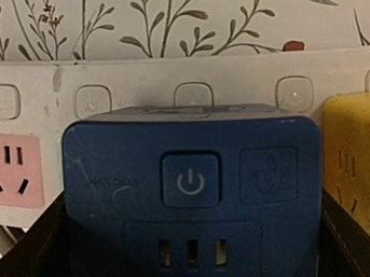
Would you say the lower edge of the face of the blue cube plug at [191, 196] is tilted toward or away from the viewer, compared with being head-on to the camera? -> away
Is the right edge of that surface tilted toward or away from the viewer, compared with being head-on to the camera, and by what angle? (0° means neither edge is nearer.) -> 1° toward
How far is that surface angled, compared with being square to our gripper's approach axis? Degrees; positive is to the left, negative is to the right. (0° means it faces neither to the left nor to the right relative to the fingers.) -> 2
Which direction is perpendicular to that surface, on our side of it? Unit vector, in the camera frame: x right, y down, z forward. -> (-0.04, 0.13, -0.99)
